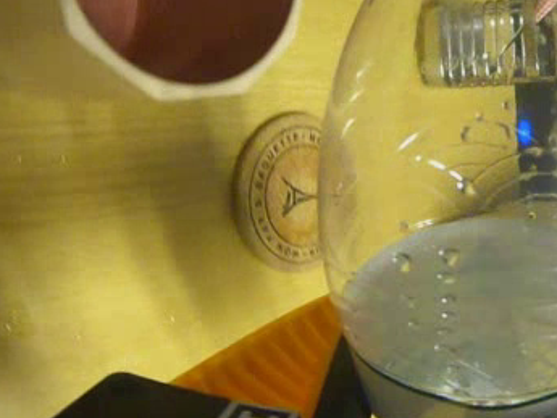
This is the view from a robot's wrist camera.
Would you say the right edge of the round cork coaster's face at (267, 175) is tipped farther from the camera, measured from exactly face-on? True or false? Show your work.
Normal (right, down, forward): x=0.68, y=-0.06, z=-0.73
Result: True.

